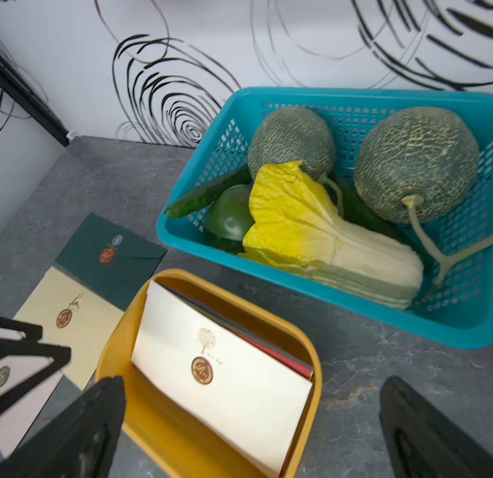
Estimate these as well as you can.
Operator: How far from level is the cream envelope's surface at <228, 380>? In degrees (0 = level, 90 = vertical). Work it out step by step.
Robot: Normal (right, down, forward): (-0.47, 0.01, -0.88)
Up: (-0.28, -0.47, -0.83)
Result: 30 degrees
